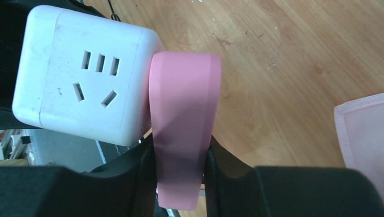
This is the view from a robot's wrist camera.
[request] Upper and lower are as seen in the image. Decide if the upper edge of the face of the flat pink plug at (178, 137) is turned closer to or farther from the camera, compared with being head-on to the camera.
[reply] closer
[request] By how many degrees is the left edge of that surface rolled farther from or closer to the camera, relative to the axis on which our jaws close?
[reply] farther by 3°
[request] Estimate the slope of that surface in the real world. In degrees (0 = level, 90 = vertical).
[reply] 45°
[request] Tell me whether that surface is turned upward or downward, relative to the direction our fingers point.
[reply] up
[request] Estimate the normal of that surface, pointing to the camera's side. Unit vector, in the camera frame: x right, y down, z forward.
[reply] (-0.05, 0.59, -0.81)
